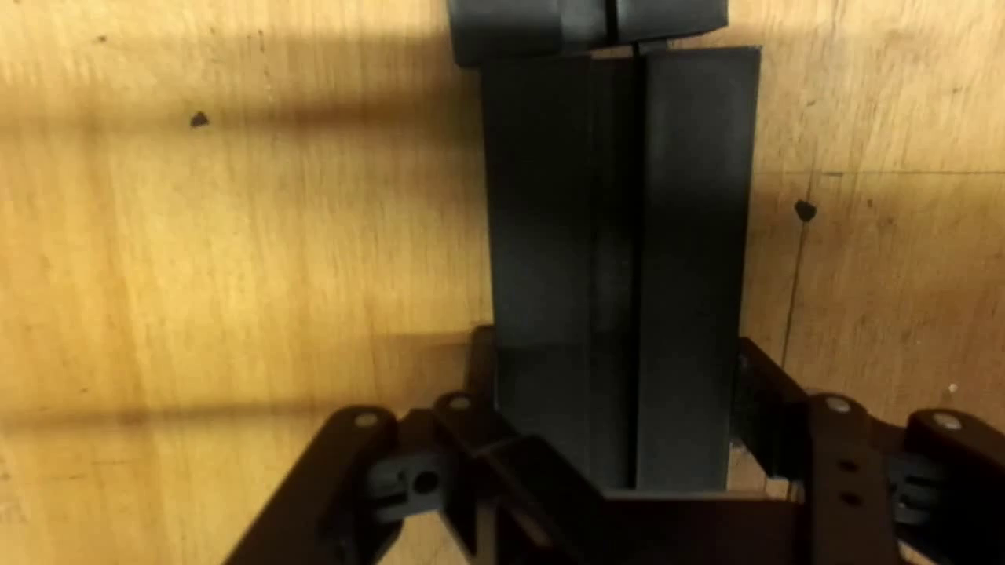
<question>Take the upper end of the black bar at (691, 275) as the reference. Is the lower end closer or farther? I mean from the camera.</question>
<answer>farther</answer>
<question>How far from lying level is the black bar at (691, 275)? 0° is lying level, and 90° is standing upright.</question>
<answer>2°</answer>
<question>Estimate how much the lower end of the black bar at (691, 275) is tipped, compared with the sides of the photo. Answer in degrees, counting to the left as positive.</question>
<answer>3</answer>
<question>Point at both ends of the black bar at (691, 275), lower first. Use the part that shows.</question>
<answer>(679, 495) and (703, 49)</answer>
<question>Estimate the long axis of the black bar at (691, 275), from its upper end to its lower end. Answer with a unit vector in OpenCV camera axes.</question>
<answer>[0.05, 0.95, 0.30]</answer>
